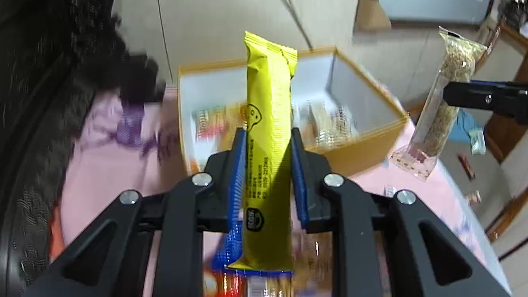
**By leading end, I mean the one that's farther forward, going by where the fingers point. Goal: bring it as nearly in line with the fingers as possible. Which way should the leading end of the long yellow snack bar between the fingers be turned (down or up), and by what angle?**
turn it 49° down

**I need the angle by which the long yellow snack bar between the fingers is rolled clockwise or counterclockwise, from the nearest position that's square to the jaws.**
1° clockwise

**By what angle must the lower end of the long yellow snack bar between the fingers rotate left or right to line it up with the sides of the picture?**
turn it 1° right

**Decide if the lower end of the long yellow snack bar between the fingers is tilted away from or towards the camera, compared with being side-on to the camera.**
towards the camera

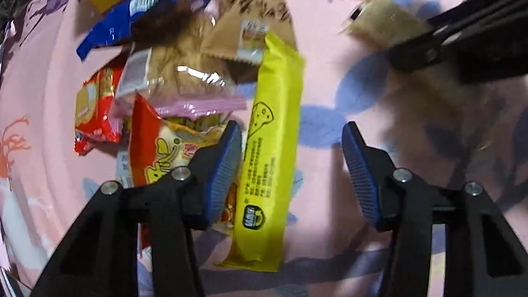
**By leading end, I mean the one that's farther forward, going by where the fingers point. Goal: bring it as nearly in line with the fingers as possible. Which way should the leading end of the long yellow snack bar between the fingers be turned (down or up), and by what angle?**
turn it 44° down

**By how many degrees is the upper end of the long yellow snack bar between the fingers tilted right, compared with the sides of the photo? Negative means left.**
7

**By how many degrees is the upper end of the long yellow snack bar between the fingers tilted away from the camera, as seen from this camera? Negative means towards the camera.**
12

